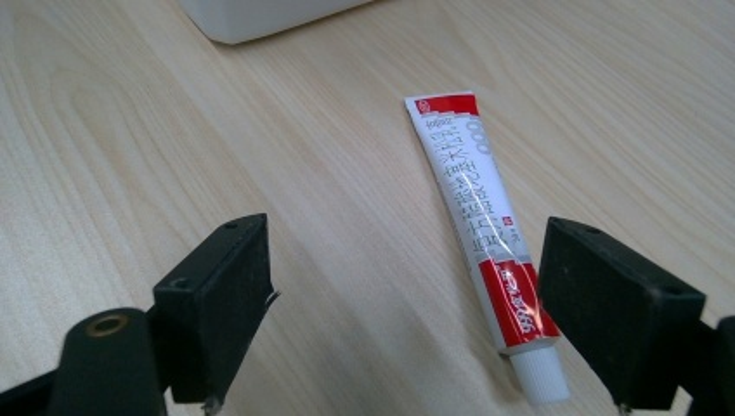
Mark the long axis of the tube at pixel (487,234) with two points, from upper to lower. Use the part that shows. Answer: (434,86) and (546,403)
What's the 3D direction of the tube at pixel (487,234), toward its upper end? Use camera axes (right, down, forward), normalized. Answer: x=-0.17, y=-0.87, z=0.46
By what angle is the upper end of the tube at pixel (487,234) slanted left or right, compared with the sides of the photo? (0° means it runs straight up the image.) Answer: left by 19°
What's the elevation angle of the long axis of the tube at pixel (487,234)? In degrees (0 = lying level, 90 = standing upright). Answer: 4°
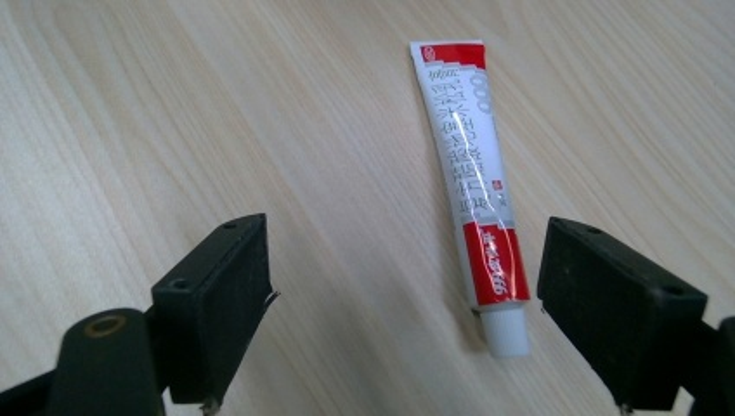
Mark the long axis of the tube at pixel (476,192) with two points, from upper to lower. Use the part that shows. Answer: (440,32) and (512,355)
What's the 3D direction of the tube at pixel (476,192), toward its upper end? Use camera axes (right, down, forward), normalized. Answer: x=-0.12, y=-0.94, z=0.31
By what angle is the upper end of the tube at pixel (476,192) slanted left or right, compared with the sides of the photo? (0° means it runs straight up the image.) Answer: left by 13°
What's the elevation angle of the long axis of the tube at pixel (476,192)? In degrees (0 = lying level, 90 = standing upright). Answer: 4°
